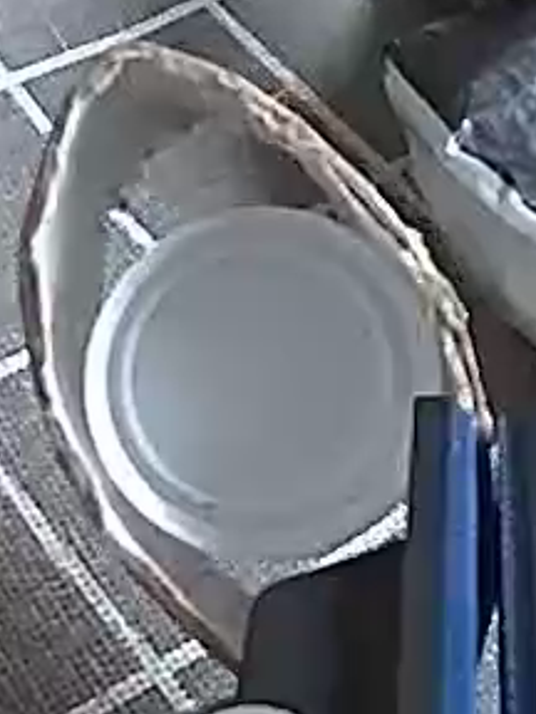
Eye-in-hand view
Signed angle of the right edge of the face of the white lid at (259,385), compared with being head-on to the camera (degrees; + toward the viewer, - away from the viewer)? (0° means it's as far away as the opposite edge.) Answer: 9
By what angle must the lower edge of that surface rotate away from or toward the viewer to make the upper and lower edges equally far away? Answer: turn it toward the viewer by 1 deg
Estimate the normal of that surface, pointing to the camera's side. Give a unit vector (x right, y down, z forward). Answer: x=-0.15, y=0.00, z=-0.99
